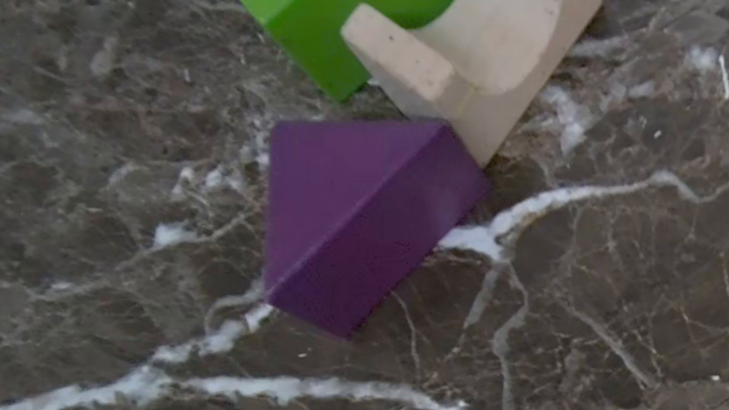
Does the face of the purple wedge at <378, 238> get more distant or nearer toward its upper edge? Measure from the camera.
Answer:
Nearer
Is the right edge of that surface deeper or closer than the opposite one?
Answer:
Deeper
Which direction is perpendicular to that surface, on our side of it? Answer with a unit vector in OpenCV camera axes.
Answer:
[0.53, 0.56, -0.64]
